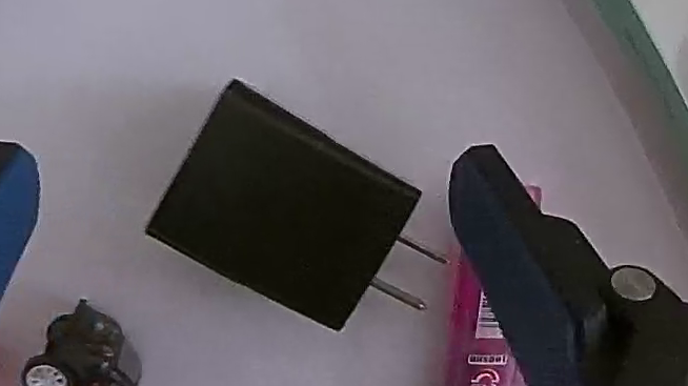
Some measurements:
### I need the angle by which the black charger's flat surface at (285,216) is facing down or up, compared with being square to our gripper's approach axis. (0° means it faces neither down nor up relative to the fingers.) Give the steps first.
Normal (right, down, forward): x=0.00, y=0.12, z=-0.99
Fingers: x=-0.15, y=-0.56, z=0.81
Result: 27° up

